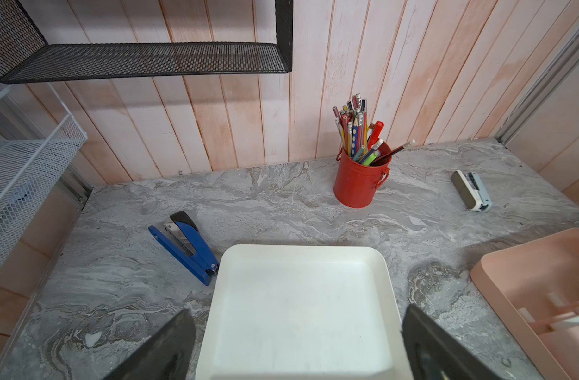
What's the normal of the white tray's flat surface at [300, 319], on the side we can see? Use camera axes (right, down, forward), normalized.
[0.00, -0.65, -0.76]

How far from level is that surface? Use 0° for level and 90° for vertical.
1°

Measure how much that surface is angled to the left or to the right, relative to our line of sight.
3° right

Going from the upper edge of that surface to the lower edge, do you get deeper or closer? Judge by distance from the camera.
closer

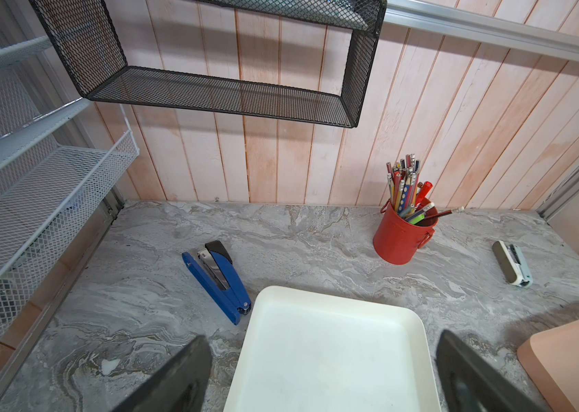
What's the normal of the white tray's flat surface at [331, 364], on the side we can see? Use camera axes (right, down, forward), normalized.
[0.04, -0.71, -0.70]

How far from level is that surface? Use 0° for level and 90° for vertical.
1°

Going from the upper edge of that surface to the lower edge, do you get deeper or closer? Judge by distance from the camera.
closer

